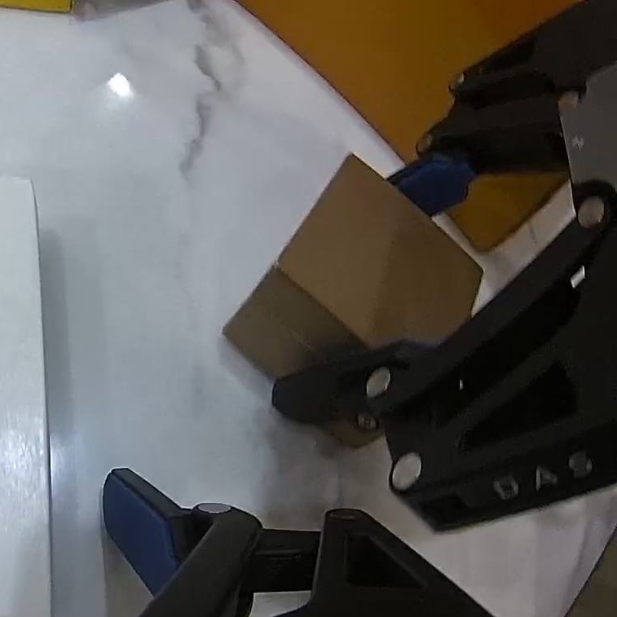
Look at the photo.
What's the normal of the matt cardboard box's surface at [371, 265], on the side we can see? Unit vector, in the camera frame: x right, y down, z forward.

[0.45, -0.41, -0.79]

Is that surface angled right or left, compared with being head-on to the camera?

right

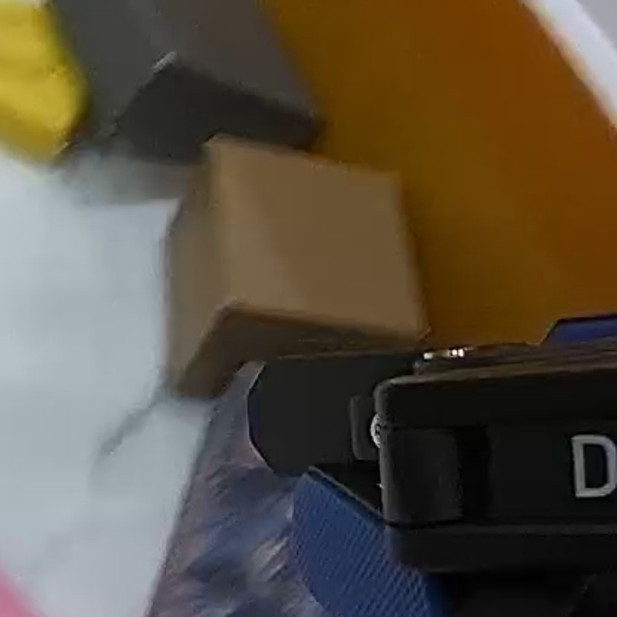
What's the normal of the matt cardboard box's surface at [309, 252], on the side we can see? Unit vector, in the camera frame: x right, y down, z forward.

[0.40, -0.55, -0.73]

